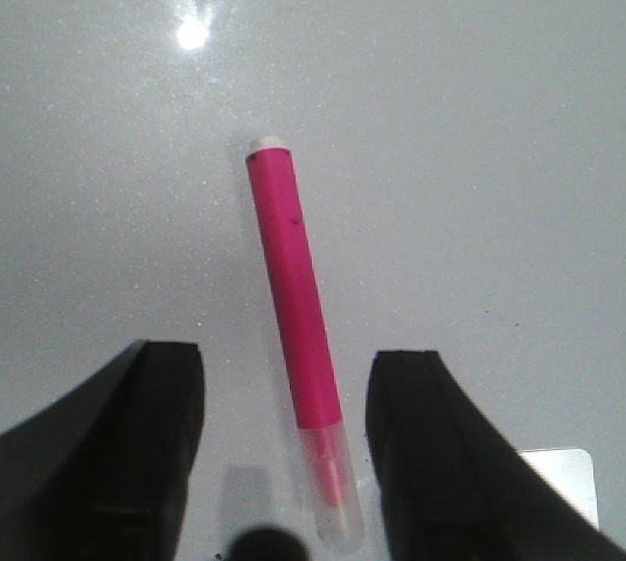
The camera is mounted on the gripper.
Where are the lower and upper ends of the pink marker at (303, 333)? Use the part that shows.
(345, 551) and (264, 137)
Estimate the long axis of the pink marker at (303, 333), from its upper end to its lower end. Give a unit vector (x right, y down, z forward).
[0.19, 0.98, 0.03]
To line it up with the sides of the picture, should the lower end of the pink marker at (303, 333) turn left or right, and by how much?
Turn it 11° left.
